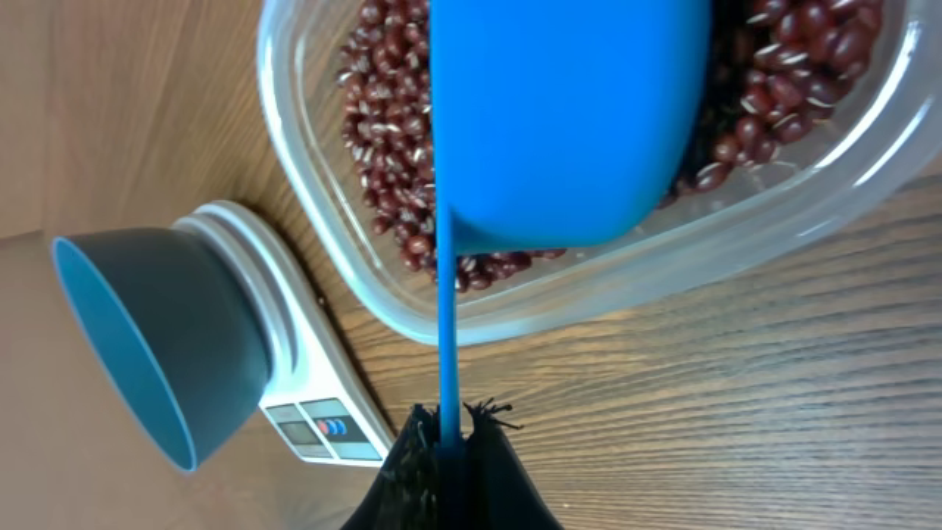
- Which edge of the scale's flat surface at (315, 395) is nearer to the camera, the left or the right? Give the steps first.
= Normal (right, down, forward): [-0.55, 0.45, -0.70]
Result: right
